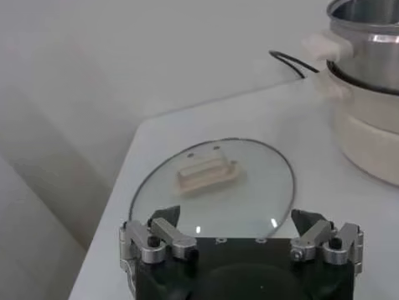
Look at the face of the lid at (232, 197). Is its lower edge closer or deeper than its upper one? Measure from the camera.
Closer
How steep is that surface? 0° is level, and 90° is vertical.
1 degree
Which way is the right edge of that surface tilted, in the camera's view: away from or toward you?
Toward
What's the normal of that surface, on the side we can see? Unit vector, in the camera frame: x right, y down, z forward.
[-0.27, -0.77, -0.57]
